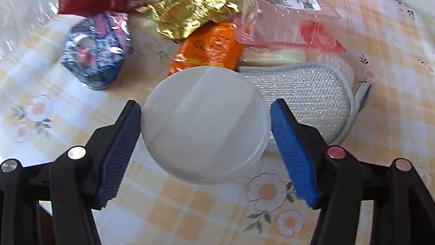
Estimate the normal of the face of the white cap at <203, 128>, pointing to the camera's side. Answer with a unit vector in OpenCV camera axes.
[0.06, -0.36, -0.93]
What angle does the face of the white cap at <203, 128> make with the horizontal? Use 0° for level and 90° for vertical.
6 degrees
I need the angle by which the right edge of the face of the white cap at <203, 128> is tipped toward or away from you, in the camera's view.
away by 1 degree
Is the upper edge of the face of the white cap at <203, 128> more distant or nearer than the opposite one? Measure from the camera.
more distant
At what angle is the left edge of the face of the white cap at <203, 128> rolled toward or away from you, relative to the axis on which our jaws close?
toward by 1 degree
